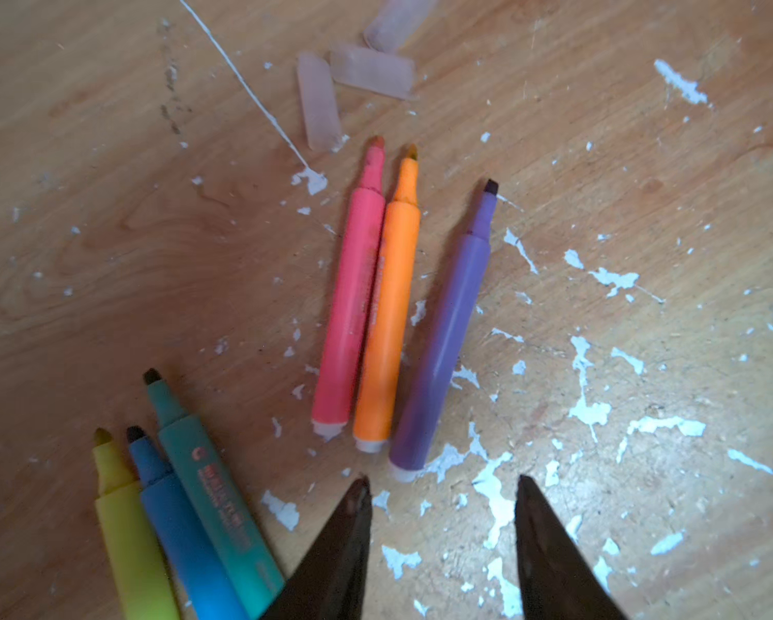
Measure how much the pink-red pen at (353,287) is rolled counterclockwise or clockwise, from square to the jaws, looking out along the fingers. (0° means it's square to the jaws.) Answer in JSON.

{"direction": "CW", "degrees": 11}

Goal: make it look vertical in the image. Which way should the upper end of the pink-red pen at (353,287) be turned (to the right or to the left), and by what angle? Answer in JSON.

{"turn": "left", "degrees": 10}

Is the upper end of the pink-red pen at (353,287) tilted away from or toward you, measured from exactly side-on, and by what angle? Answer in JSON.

{"direction": "away", "degrees": 4}

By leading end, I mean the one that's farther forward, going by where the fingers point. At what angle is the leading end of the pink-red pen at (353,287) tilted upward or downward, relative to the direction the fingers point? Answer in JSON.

{"direction": "up", "degrees": 60}

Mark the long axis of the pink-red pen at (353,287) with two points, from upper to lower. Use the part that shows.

(379,136) and (328,438)

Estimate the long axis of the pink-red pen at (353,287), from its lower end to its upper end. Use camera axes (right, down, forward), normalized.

(0.17, -0.99, 0.01)

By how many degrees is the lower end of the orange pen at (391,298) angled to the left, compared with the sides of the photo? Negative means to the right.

8

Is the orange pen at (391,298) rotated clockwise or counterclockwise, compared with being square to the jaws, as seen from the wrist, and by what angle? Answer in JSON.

{"direction": "CW", "degrees": 9}

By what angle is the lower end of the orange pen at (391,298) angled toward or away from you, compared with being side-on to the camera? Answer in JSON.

{"direction": "toward", "degrees": 3}

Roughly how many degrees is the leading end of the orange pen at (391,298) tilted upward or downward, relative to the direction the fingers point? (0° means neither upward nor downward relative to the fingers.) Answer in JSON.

{"direction": "up", "degrees": 60}

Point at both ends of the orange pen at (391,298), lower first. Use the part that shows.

(369,452) and (412,145)

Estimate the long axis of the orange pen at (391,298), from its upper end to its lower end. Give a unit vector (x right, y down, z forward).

(-0.14, 0.99, -0.01)

